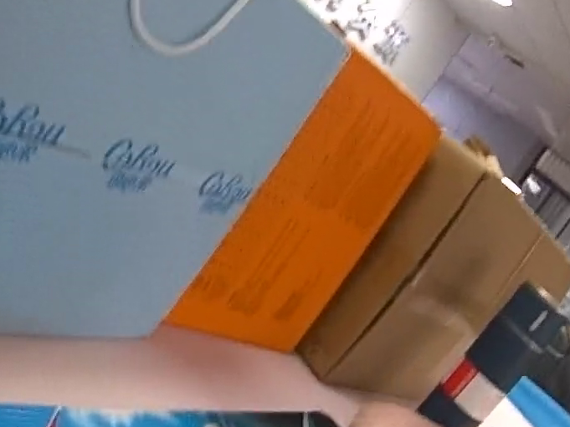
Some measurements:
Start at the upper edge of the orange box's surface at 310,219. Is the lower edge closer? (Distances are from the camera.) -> No
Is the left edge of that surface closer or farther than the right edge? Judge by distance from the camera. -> Closer
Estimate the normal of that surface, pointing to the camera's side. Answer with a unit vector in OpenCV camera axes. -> [0.54, 0.49, -0.69]
